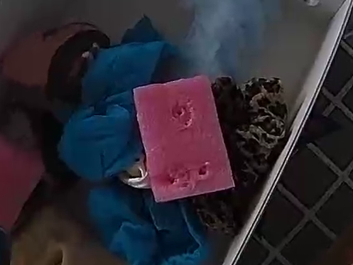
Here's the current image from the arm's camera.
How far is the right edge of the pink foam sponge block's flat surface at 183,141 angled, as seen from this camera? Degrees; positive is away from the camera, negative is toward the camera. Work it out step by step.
Normal (right, down, forward): x=-0.10, y=-0.10, z=-0.99
Result: -5

